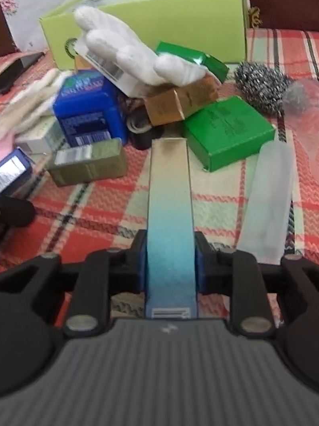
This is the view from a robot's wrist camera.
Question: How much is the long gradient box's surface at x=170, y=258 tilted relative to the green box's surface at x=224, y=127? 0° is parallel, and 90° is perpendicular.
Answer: 2°

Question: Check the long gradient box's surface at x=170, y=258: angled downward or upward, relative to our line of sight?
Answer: upward

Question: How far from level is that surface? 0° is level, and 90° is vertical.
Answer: 4°

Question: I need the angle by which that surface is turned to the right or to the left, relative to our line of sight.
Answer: 6° to the left

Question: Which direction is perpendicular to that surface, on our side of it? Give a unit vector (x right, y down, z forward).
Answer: (-0.12, -0.56, -0.82)

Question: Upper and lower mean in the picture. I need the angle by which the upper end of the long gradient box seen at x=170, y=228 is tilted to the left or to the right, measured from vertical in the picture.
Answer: 0°

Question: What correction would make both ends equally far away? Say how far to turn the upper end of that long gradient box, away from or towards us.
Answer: turn it 36° towards us

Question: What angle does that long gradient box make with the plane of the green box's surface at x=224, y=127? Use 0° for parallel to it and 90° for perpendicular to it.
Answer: 1°

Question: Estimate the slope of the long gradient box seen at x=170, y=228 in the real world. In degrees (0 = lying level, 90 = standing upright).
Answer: 2°

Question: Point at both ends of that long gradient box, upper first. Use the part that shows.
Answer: x=170, y=138 and x=170, y=318

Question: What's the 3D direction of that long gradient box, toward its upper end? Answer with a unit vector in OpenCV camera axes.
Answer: (0.02, -0.82, 0.58)

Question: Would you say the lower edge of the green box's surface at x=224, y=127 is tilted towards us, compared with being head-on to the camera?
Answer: yep

